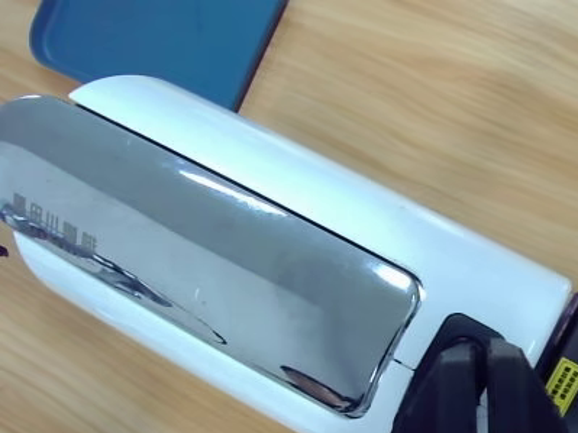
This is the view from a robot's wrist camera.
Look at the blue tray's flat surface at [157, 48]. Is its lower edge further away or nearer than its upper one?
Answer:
Nearer
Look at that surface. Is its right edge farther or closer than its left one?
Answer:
Closer
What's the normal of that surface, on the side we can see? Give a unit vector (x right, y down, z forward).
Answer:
[-0.48, -0.24, -0.84]
